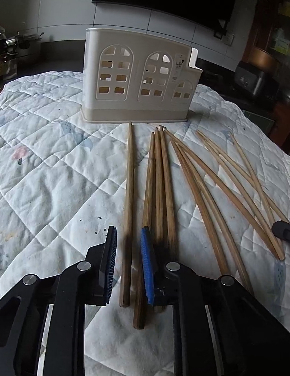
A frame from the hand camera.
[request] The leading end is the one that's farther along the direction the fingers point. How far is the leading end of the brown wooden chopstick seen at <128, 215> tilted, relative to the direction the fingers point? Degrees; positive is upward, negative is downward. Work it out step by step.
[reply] Ends: upper <131, 122>; lower <125, 307>
Axis, lower to upper (right, down, forward): [-0.03, -0.76, 0.65]
Fingers: [-0.10, -0.27, 0.96]
Result: 34
